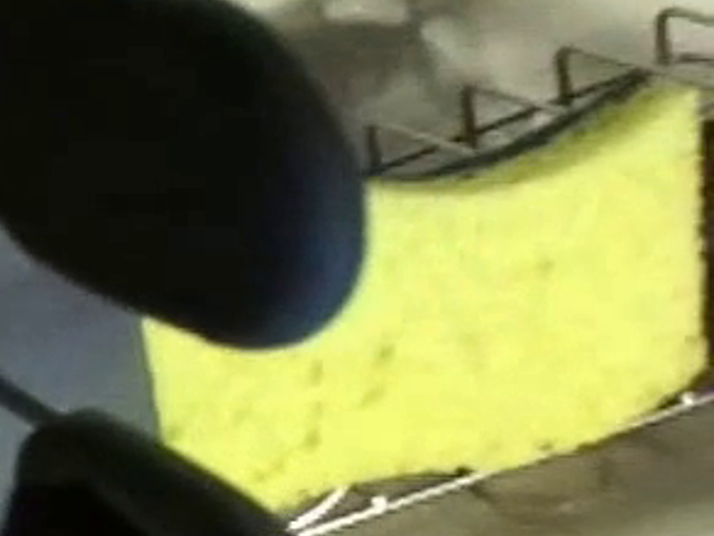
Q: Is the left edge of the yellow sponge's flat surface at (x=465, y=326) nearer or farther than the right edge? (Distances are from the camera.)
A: nearer
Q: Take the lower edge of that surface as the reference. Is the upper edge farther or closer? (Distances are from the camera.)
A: closer
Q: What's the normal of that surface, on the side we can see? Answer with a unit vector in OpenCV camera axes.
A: x=0.56, y=0.34, z=-0.75
